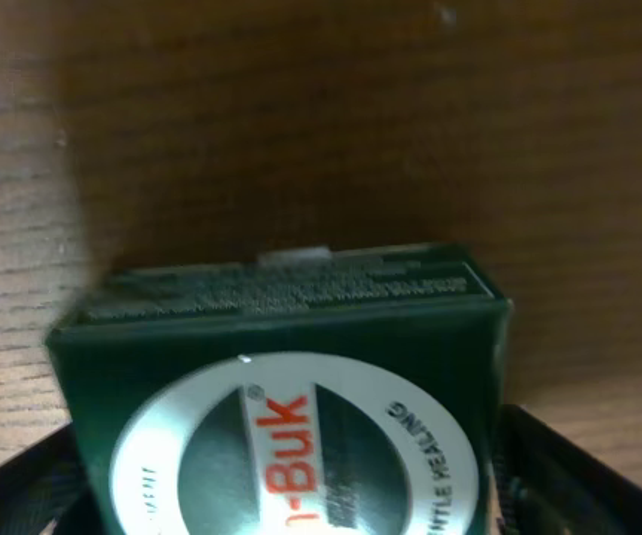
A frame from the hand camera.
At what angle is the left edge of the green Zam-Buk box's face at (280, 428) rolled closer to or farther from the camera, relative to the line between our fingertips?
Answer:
closer by 1 degree
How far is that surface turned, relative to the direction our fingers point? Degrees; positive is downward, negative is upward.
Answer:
-7
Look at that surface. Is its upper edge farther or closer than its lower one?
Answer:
closer
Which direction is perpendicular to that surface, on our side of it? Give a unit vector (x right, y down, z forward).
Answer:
[0.03, 0.30, -0.95]
